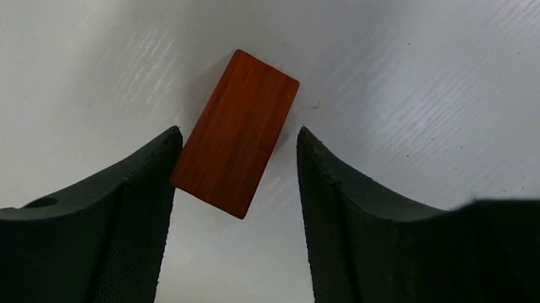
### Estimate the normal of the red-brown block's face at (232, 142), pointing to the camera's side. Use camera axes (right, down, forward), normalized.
[0.21, -0.04, -0.98]

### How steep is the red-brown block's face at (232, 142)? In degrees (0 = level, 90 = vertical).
33 degrees

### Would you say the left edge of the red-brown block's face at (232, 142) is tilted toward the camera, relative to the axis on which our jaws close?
yes

